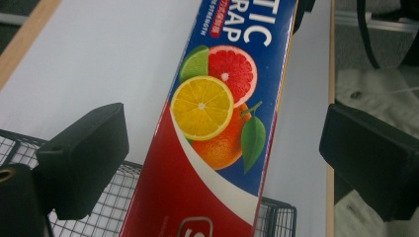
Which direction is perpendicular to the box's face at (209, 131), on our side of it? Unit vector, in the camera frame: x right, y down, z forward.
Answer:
(-0.09, -0.26, -0.96)
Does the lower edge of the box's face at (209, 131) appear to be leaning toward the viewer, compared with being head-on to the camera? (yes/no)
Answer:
yes
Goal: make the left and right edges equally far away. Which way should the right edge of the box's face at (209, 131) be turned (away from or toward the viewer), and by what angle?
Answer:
turn it 5 deg away from the viewer
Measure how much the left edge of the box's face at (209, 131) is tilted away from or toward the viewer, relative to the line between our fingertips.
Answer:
5 deg away
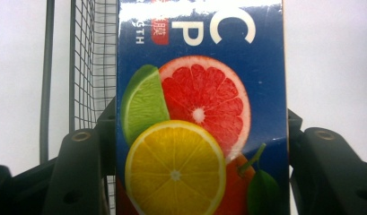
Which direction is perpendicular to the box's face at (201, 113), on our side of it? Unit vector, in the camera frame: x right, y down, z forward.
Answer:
(0.03, -0.12, -0.99)
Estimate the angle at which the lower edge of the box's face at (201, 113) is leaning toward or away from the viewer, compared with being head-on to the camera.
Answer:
5 deg toward
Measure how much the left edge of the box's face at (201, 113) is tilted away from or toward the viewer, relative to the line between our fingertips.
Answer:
0 deg
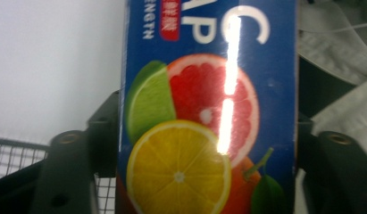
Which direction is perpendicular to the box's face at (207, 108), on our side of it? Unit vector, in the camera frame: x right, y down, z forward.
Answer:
(0.03, 0.06, -1.00)
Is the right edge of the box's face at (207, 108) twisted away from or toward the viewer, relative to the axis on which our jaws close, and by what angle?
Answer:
0 deg
